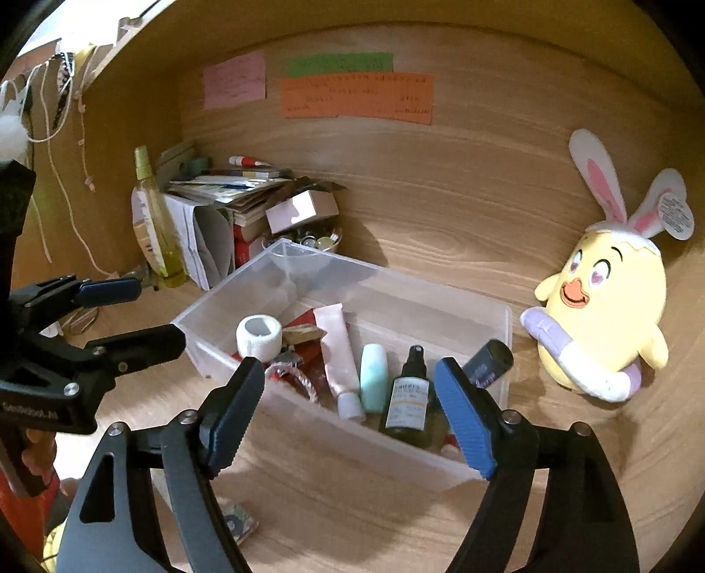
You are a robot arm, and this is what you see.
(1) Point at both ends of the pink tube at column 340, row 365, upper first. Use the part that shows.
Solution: column 327, row 305 and column 353, row 424
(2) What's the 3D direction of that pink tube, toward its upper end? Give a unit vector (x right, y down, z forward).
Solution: (-0.20, -0.57, 0.80)
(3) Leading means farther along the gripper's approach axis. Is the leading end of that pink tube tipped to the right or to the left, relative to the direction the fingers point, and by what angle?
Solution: 11° left.
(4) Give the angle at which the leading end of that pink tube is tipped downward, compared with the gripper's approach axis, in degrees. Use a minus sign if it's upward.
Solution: -22
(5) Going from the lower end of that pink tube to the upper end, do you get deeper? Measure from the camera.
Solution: Yes.
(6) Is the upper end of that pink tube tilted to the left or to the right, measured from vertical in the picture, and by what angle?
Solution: 12° left.
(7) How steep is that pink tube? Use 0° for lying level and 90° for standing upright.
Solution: 2°.
